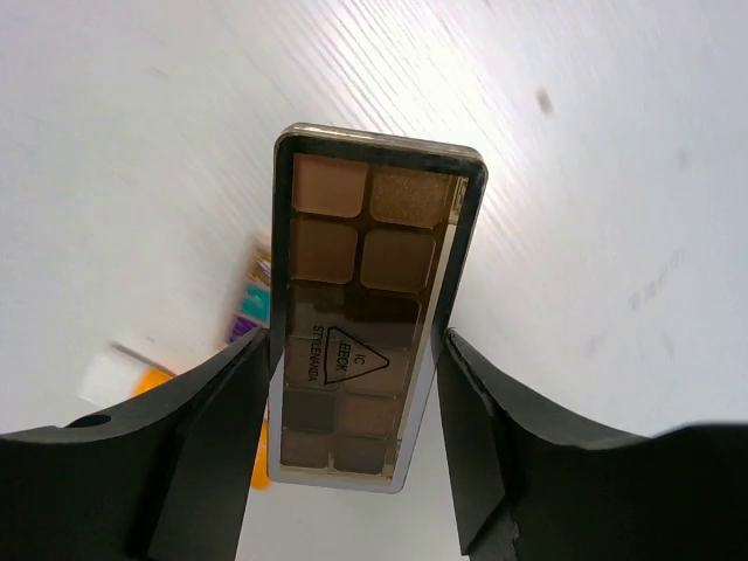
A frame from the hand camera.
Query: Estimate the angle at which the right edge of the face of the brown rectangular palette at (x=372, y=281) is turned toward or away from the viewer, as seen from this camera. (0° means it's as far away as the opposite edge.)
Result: 4° toward.
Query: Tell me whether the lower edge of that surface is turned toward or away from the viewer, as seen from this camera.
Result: Away.
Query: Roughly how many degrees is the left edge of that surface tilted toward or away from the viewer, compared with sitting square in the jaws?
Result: 3° away.
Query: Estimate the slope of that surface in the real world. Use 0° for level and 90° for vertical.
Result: 16°.
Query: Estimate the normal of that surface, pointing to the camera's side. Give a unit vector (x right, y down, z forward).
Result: [-0.05, 0.49, -0.87]
